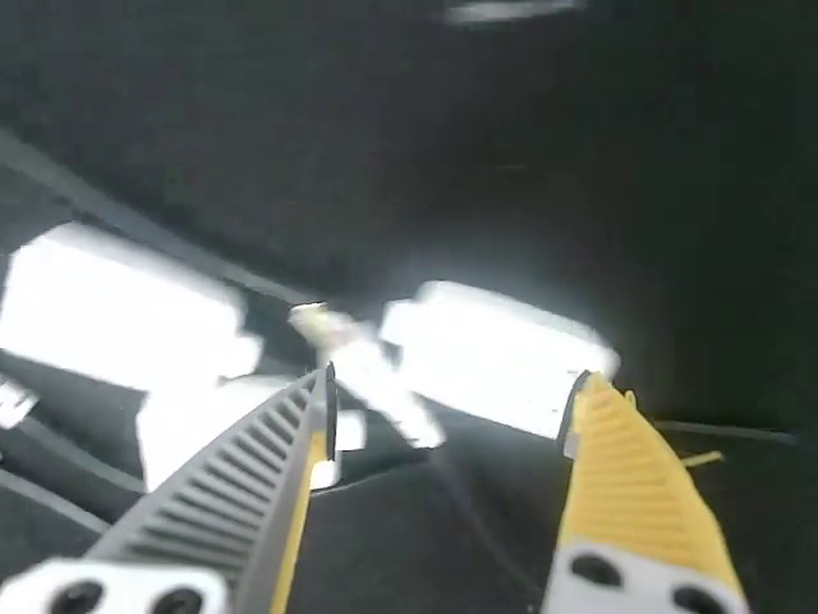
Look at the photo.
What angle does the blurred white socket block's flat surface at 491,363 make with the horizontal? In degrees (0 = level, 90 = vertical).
3°
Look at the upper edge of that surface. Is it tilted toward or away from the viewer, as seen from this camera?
toward
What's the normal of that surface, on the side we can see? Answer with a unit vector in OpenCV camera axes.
x=0.01, y=0.41, z=-0.91
